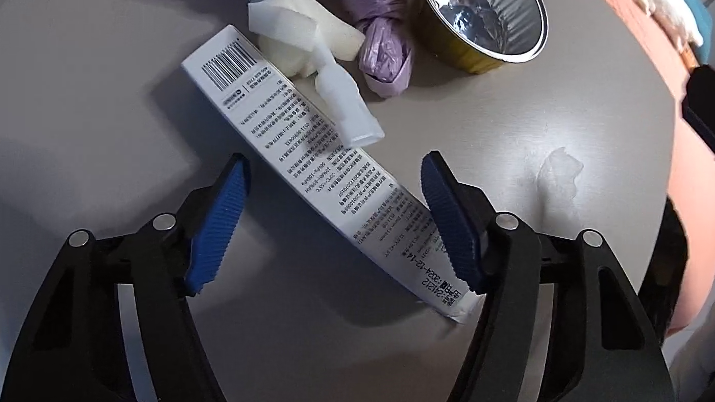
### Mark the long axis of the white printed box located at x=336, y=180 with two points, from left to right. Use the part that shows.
x=206, y=40 and x=476, y=306

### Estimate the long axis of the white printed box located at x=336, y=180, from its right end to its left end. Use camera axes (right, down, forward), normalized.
x=-0.71, y=-0.70, z=-0.11

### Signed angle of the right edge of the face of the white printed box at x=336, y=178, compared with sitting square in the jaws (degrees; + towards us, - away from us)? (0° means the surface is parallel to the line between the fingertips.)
-7

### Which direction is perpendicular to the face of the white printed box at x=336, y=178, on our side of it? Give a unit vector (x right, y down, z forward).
x=0.20, y=-0.05, z=-0.98

